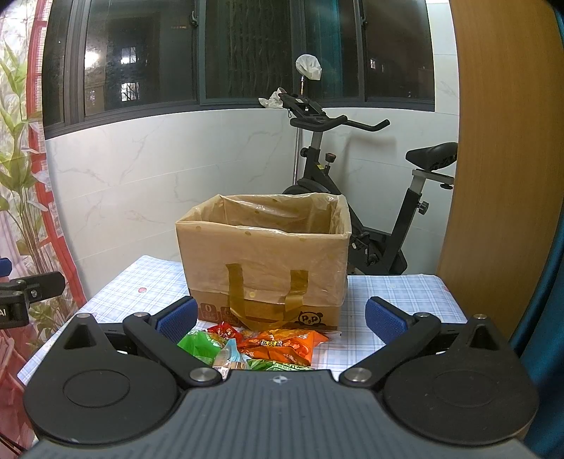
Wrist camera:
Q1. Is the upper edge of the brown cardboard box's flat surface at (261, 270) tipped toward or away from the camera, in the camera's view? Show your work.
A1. Normal (right, down, forward): (-0.21, 0.36, -0.91)
Result: toward

